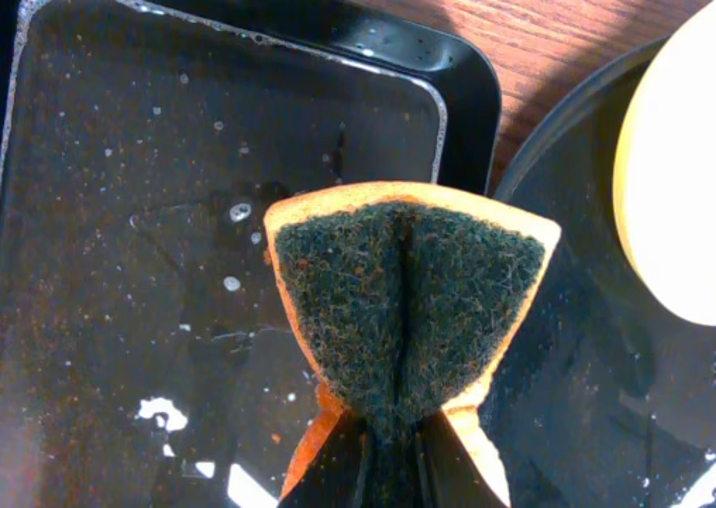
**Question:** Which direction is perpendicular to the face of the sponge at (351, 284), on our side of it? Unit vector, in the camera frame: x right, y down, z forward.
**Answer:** (-0.04, 0.11, -0.99)

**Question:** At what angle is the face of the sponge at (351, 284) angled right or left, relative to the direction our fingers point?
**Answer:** right by 2 degrees

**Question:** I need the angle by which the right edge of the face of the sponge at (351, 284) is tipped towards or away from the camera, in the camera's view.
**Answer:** towards the camera by 3 degrees

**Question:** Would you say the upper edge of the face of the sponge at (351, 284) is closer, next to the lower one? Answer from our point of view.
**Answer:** yes

